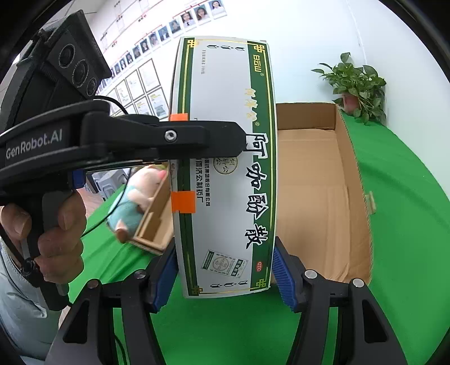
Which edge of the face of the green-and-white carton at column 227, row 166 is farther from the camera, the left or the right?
Right.

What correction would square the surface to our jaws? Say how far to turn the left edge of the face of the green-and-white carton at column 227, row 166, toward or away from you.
Turn it away from me by 9°.

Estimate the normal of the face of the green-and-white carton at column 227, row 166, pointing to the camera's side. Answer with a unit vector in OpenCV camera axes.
[0.16, 0.09, -0.98]

